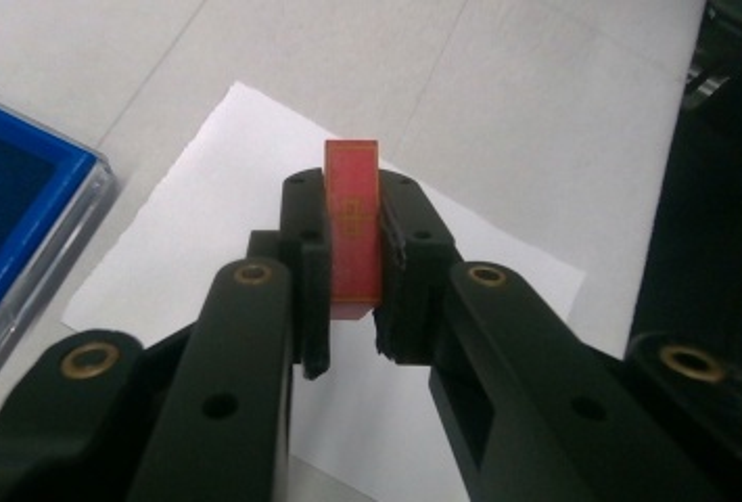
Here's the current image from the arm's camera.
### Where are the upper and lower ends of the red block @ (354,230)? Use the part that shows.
(350,140) and (358,318)

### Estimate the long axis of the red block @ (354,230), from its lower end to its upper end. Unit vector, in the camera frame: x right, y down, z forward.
[-0.05, -0.99, 0.14]

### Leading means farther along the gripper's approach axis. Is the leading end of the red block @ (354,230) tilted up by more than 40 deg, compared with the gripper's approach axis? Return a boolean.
true

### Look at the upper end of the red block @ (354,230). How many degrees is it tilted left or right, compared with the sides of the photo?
left by 3 deg

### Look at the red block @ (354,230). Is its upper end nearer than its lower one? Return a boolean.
false

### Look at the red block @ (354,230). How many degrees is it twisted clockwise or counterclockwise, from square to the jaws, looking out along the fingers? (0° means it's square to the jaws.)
counterclockwise by 2 deg

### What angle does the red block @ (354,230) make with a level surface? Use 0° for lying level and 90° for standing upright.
7 deg

